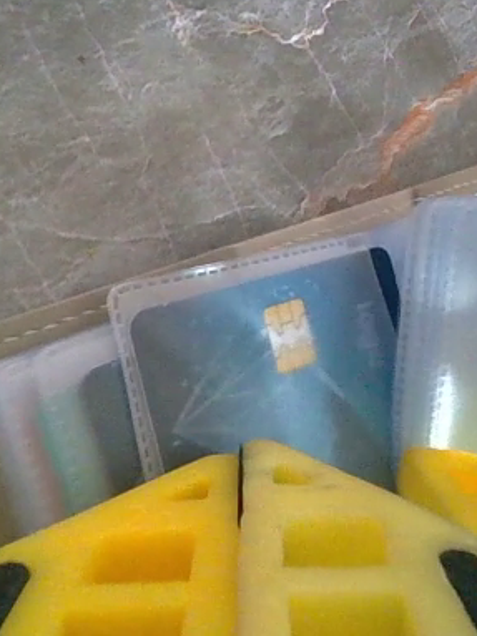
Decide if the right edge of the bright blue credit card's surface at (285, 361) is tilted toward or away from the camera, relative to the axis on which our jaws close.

Away.

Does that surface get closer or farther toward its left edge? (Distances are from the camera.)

Closer.

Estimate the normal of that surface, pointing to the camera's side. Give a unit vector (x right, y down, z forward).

(0.38, -0.02, -0.92)

